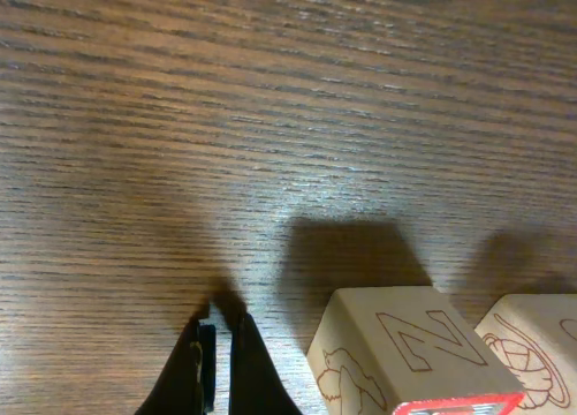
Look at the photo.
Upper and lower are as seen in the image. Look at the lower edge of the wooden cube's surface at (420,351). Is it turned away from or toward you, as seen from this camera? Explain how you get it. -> Normal (right, down, forward): x=0.18, y=-0.84, z=-0.52
Result: Toward.
